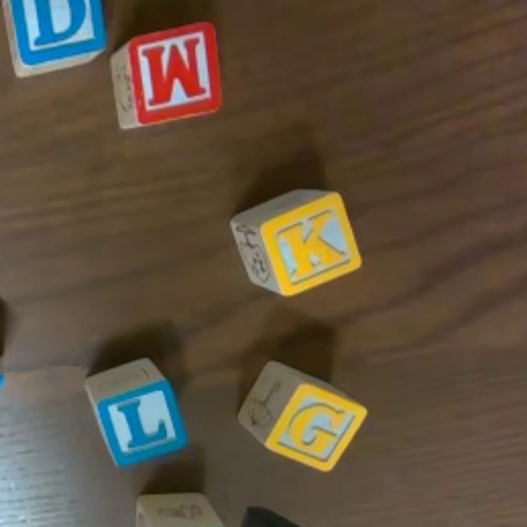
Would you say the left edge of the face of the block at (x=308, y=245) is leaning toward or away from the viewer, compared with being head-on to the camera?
Toward the viewer.

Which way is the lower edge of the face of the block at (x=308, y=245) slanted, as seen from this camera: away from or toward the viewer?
Away from the viewer.

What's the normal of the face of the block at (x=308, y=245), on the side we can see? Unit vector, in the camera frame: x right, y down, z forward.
x=0.37, y=0.16, z=-0.91

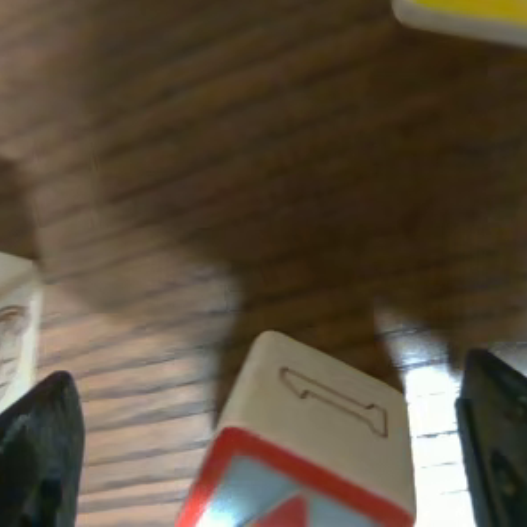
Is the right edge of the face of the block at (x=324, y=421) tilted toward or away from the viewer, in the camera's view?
Away from the viewer.

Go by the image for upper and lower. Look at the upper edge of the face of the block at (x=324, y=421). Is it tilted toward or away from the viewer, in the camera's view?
Away from the viewer.

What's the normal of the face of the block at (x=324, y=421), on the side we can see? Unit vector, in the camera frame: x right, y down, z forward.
x=0.38, y=-0.85, z=-0.36

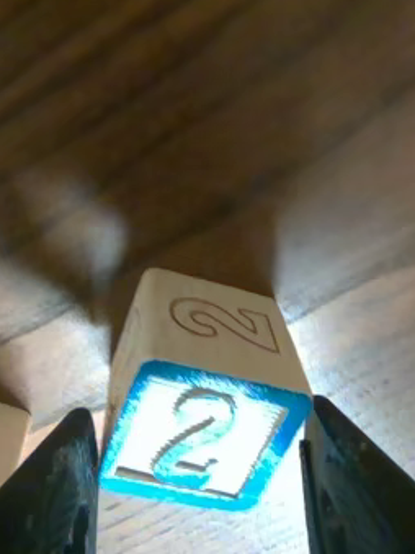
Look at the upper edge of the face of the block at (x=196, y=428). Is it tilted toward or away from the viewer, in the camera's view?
Toward the viewer.

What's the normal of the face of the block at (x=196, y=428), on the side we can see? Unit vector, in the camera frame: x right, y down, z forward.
x=0.10, y=0.39, z=-0.91

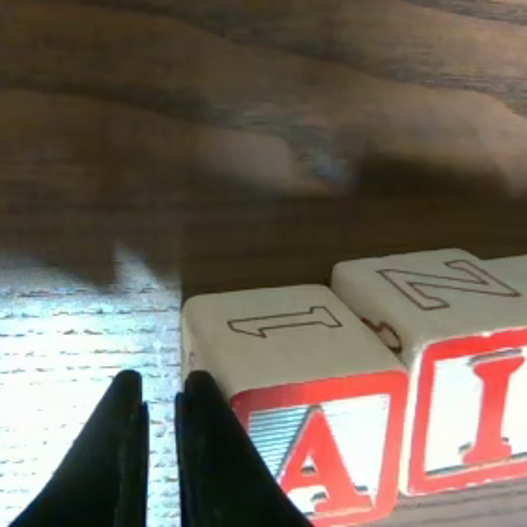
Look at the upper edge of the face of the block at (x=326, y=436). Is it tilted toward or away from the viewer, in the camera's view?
Toward the viewer.

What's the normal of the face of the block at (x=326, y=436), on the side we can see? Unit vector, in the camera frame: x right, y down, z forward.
x=0.32, y=0.38, z=-0.87

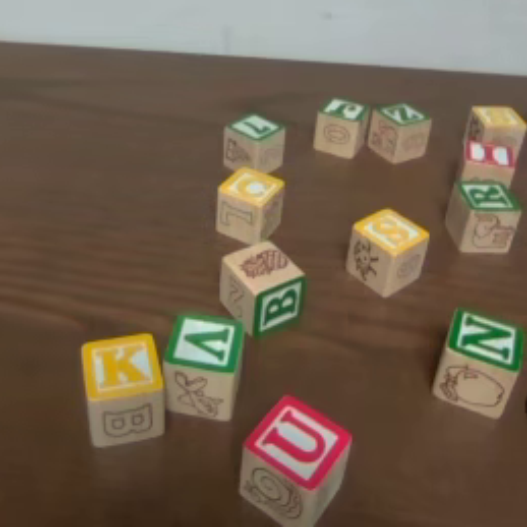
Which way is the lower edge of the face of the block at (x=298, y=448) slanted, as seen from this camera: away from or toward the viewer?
Toward the viewer.

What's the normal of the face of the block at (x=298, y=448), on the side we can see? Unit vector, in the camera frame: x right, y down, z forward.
x=0.05, y=-0.76, z=-0.64

